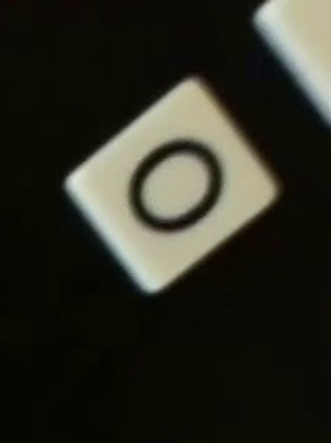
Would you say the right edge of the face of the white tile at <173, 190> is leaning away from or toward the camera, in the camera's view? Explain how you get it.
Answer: Normal (right, down, forward): [0.28, -0.05, -0.96]
Result: Away.
